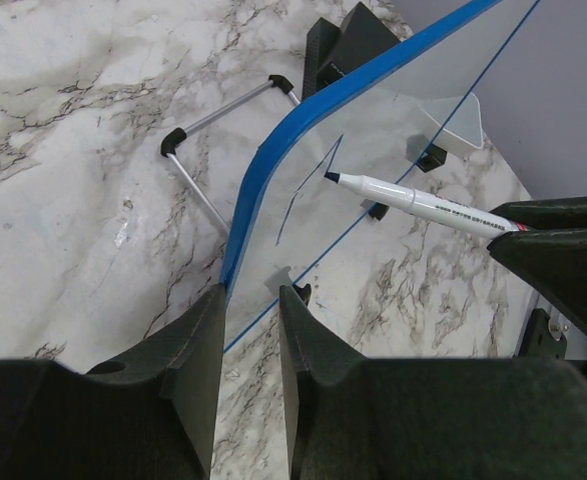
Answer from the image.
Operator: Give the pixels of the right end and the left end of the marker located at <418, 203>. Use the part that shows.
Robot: <526, 238> and <325, 173>
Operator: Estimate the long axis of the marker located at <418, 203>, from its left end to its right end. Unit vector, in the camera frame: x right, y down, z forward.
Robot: (0.95, 0.28, 0.16)
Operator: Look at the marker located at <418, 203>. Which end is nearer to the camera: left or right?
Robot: the left end
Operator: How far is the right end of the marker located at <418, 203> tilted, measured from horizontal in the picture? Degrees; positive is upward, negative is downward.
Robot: -18
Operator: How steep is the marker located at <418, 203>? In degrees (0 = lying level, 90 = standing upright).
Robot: 19 deg
